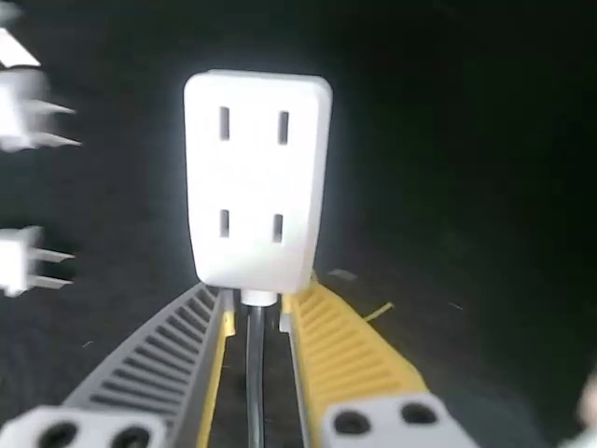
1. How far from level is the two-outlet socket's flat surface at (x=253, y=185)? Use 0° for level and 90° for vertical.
7 degrees
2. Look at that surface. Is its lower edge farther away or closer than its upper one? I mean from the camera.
farther away
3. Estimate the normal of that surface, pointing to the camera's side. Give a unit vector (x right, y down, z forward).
(-0.06, 0.35, -0.93)
